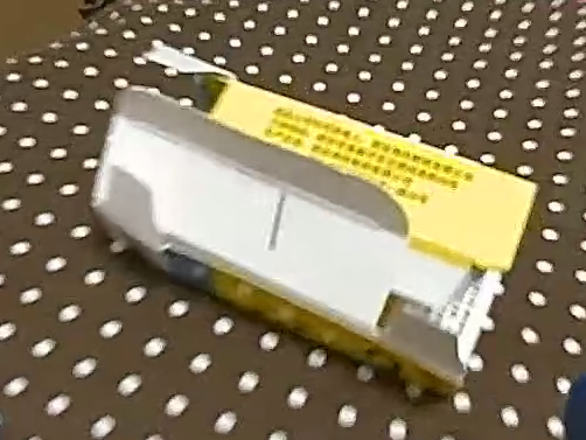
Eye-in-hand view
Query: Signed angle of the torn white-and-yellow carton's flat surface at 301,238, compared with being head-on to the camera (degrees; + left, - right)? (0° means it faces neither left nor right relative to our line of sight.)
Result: 19
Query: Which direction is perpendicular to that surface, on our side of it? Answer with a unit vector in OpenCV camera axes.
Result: x=-0.34, y=0.07, z=-0.94
